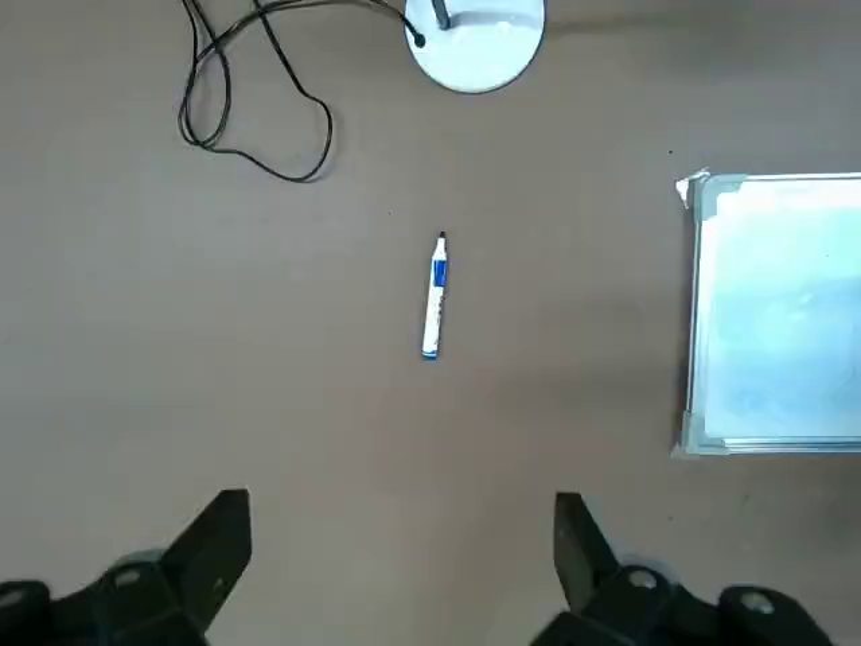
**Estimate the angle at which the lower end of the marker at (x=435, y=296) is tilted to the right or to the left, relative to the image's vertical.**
To the left by 6°

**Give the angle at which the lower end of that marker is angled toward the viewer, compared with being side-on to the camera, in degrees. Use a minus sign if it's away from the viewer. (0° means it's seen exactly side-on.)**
-1

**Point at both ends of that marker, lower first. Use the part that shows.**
(x=429, y=359) and (x=442, y=232)

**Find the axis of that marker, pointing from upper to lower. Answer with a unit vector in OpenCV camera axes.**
[-0.10, 0.99, 0.07]

